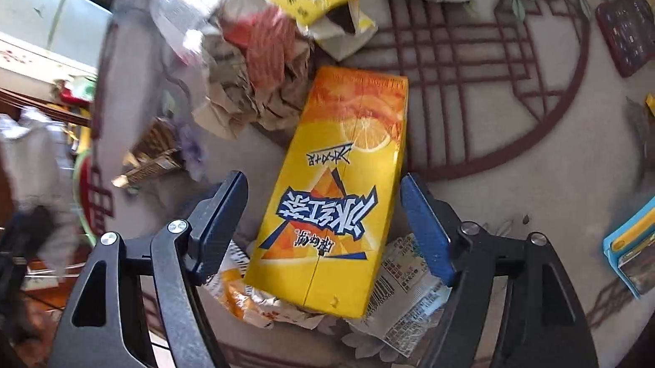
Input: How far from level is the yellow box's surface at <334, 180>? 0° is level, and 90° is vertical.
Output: 22°
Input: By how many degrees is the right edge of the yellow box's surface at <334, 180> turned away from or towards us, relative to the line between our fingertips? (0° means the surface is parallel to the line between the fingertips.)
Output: Towards by 12°
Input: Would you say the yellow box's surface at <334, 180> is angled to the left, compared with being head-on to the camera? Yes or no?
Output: Yes
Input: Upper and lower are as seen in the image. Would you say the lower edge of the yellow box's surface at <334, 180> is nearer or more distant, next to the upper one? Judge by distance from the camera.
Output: Nearer
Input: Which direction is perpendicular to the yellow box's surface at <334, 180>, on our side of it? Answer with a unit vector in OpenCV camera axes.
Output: [-0.19, -0.26, -0.95]
